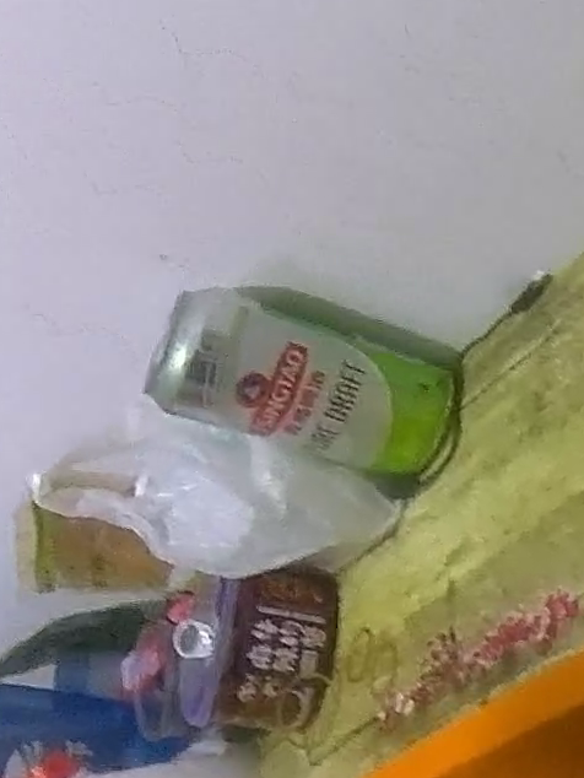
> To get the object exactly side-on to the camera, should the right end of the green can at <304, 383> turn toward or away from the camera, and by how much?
turn it toward the camera by 13 degrees
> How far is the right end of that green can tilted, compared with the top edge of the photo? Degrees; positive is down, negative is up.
20
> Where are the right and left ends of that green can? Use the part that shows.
<447, 438> and <163, 333>
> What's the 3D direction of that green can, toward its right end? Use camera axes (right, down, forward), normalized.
[0.90, 0.37, 0.21]
